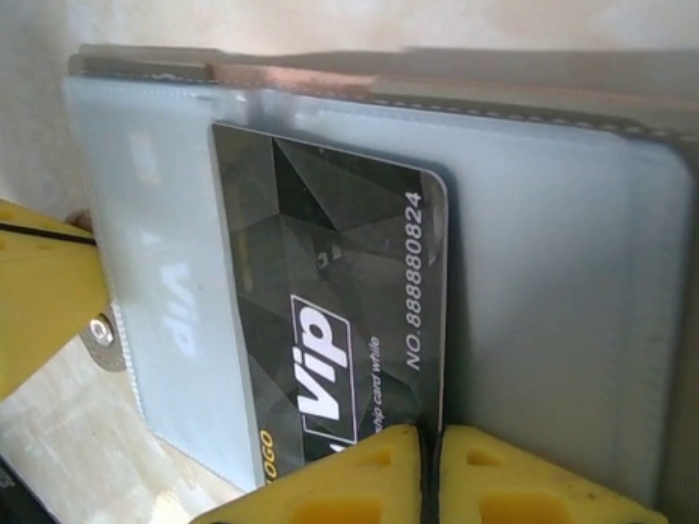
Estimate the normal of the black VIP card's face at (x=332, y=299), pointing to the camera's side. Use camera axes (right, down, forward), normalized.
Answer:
x=-0.68, y=0.30, z=-0.67
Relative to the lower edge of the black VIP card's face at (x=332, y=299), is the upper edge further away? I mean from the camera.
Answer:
no
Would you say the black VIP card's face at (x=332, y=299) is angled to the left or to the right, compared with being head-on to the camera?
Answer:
left
